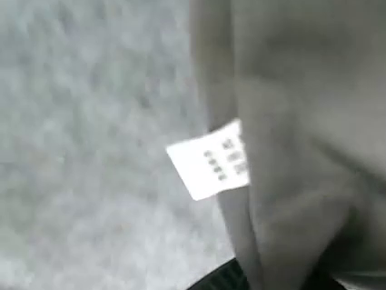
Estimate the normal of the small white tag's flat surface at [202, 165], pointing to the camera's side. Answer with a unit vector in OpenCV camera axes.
[-0.37, 0.60, -0.71]

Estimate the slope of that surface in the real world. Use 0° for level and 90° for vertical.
1°

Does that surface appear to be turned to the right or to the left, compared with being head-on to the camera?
to the left

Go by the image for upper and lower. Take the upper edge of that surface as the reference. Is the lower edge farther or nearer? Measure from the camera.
farther

